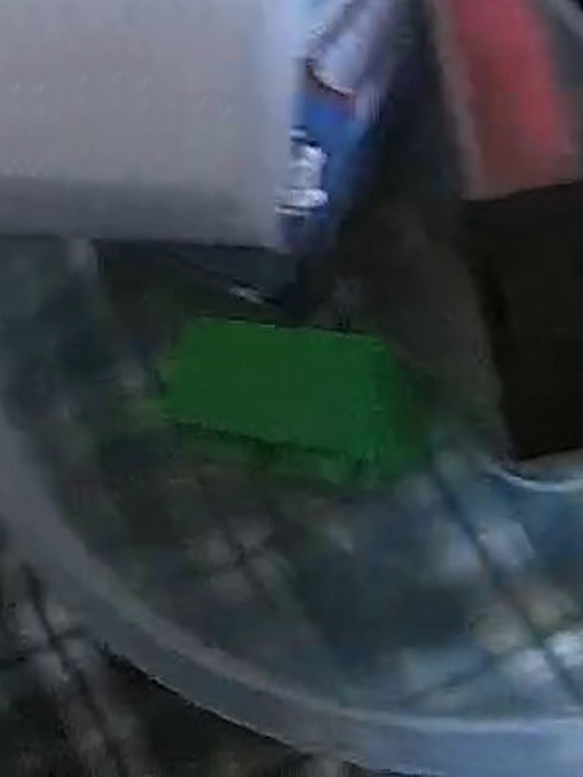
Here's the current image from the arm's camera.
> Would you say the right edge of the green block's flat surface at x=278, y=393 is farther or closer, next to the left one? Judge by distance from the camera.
closer
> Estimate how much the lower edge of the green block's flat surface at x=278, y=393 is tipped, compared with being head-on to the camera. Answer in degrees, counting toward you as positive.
14
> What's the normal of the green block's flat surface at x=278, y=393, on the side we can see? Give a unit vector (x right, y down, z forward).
(-0.40, -0.22, -0.89)
